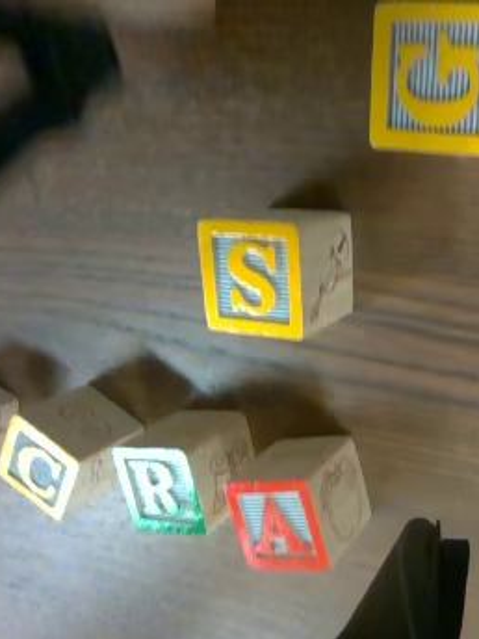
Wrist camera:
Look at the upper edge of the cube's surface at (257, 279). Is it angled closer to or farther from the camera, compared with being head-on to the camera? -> Closer to the camera
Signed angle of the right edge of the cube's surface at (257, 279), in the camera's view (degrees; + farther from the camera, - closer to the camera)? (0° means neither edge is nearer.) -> -35
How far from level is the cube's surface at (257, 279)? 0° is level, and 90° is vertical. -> 0 degrees
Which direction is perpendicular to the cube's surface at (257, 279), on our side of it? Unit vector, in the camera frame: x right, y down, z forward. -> (-0.58, 0.26, -0.78)
